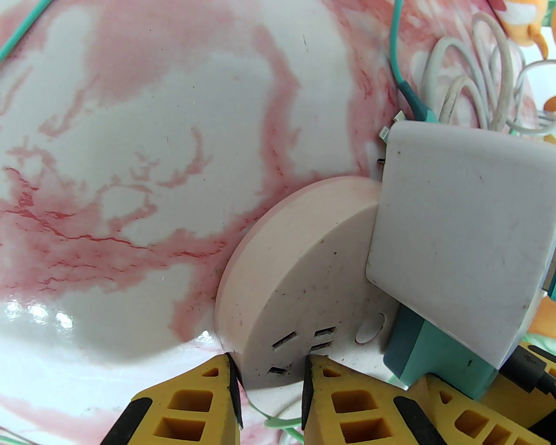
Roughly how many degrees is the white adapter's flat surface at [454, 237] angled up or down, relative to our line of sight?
Down by 9 degrees.
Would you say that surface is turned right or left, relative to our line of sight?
Left.
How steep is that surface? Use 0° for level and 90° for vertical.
89 degrees.
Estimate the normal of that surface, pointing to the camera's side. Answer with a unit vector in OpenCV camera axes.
x=-0.86, y=0.10, z=-0.50
